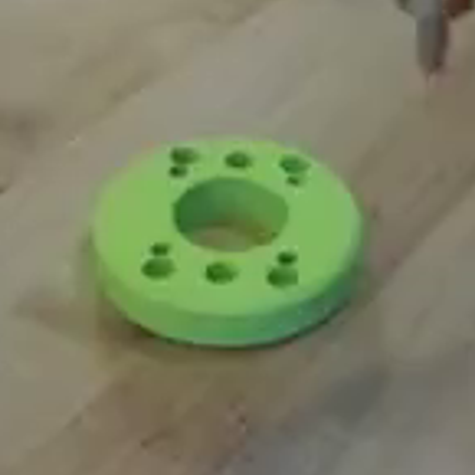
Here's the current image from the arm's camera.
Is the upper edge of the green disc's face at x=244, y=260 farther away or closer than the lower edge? farther away
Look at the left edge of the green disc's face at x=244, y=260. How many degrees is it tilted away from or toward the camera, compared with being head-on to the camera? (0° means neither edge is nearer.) 0 deg
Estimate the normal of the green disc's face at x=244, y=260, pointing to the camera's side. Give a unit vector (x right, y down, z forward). (0.00, -0.74, -0.67)
